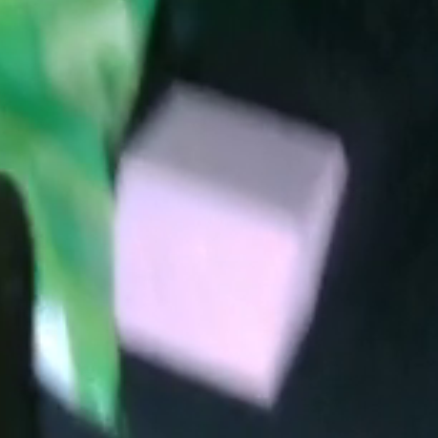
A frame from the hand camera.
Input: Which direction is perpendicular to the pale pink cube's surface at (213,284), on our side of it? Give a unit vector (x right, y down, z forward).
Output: [-0.37, 0.36, -0.86]
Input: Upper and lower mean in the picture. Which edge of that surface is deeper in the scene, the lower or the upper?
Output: Lower.
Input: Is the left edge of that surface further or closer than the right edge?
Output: Further.
